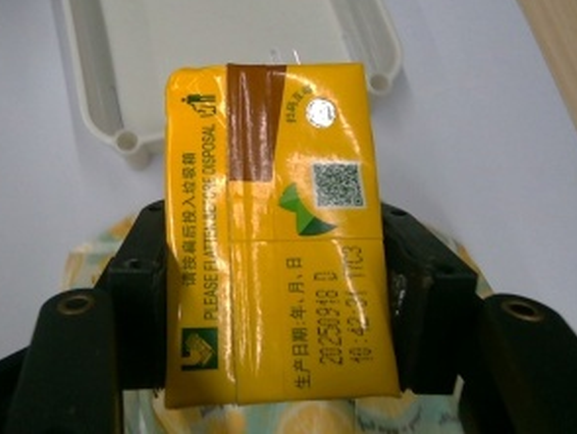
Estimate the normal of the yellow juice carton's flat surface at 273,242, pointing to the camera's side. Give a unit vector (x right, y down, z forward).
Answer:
(0.10, -0.16, -0.98)
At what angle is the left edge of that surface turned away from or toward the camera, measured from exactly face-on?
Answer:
4 deg toward
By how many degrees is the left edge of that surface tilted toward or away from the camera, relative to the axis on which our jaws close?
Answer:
2 deg away
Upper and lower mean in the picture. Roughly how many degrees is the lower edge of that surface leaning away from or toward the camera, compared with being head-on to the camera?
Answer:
6 deg toward
